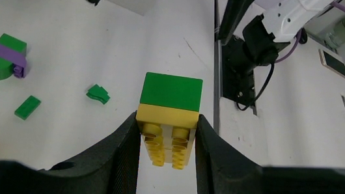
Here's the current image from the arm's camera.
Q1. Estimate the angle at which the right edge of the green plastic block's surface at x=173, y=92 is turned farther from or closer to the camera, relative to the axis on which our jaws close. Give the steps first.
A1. Normal (right, down, forward): x=0.00, y=-0.45, z=-0.89
Line between the fingertips: x=1.00, y=0.01, z=-0.03
Result: farther by 1 deg

